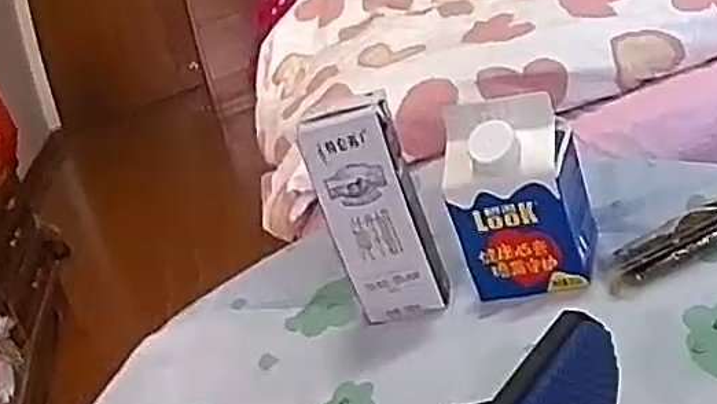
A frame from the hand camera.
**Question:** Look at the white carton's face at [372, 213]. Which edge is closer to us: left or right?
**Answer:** right

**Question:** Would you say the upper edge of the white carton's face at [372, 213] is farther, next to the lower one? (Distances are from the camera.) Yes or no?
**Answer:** no

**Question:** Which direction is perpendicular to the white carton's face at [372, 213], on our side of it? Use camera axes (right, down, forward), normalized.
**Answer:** [-0.16, 0.43, -0.89]

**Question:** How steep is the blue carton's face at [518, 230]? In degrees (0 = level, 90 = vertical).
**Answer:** 88°

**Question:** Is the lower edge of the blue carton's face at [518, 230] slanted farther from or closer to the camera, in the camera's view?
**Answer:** farther

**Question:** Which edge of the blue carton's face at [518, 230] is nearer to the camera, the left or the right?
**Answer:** right

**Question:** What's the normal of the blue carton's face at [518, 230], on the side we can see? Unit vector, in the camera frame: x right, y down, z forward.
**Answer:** [-0.31, 0.44, -0.85]

